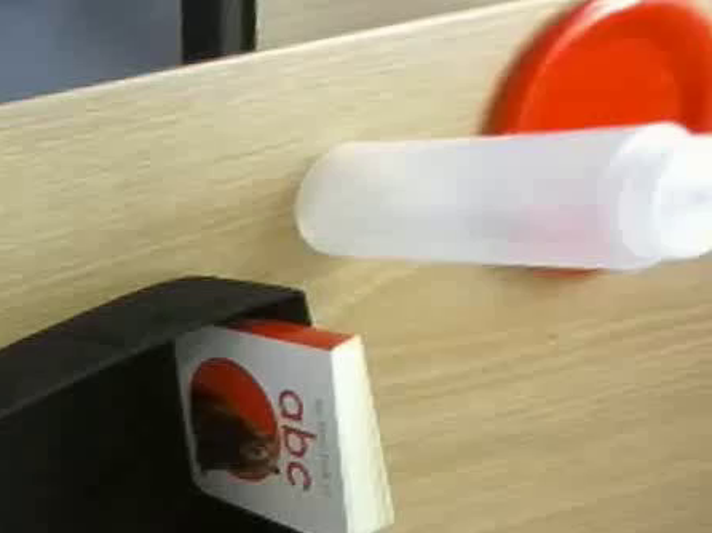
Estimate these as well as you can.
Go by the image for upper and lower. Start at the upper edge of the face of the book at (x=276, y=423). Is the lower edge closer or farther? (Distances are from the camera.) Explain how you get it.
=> Normal (right, down, forward): (-0.73, 0.30, -0.61)
Result: farther
